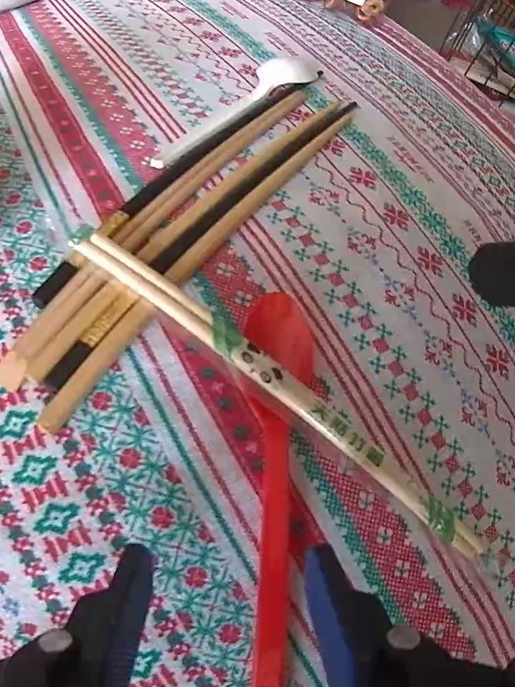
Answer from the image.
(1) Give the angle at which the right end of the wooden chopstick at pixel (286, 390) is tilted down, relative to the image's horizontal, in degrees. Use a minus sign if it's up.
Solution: 39
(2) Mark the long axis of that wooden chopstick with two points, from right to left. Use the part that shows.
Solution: (479, 557) and (81, 238)
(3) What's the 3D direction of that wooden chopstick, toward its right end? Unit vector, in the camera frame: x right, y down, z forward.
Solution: x=0.79, y=0.61, z=-0.10
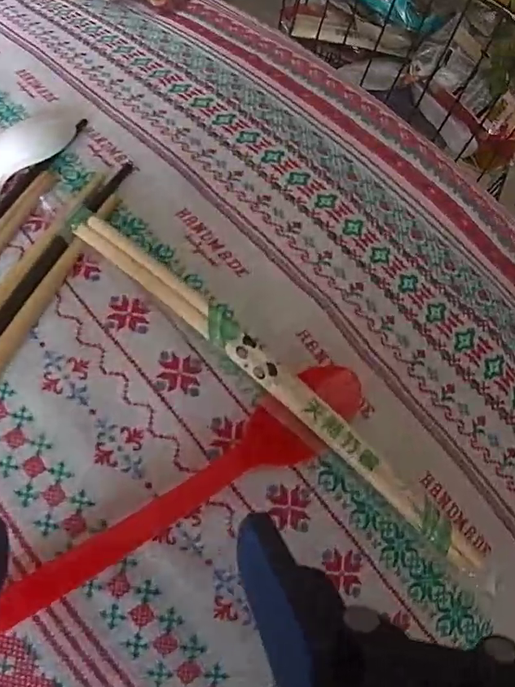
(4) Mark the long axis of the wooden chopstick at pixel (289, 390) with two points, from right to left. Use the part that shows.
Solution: (476, 575) and (83, 220)
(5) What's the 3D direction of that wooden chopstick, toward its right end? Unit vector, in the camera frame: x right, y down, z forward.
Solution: x=0.76, y=0.64, z=-0.12
